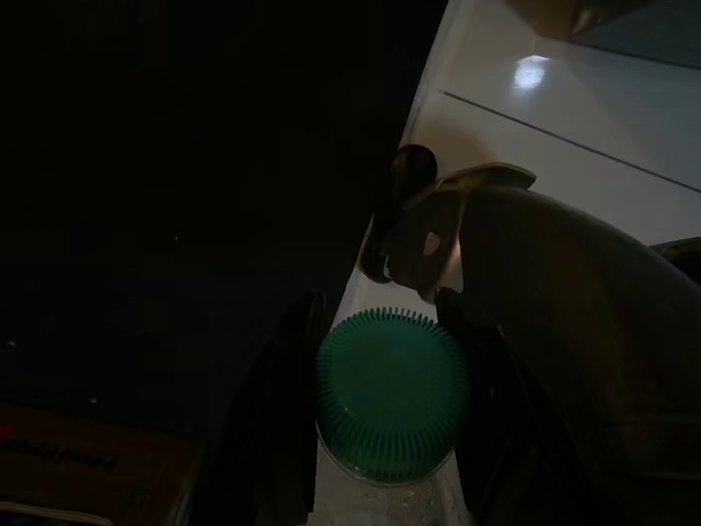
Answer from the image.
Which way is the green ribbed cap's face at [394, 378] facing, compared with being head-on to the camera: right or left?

Right.

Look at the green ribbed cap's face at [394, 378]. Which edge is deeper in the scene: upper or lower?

The upper edge.

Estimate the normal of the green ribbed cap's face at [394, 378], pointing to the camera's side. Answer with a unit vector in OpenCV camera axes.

x=0.11, y=-0.60, z=-0.79

